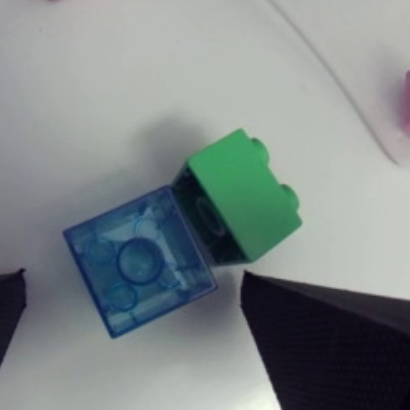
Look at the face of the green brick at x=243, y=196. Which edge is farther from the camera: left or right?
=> right
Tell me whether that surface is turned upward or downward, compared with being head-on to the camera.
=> up
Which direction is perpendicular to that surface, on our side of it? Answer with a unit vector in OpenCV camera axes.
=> x=0.25, y=-0.18, z=-0.95
